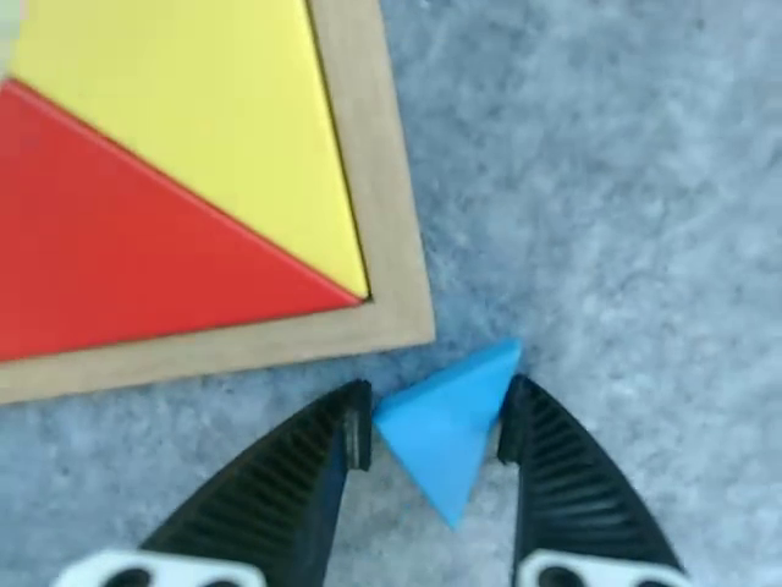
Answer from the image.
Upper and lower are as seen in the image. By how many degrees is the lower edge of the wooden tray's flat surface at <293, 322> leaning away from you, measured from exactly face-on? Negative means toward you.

26

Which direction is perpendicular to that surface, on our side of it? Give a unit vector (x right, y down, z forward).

[-0.05, 0.38, -0.92]

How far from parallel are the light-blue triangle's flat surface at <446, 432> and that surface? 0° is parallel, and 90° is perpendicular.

8 deg

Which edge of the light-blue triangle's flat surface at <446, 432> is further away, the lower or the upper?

the lower edge

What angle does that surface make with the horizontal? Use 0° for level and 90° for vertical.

9 deg

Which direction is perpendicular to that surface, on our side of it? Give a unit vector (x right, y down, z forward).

[0.07, 0.31, -0.95]

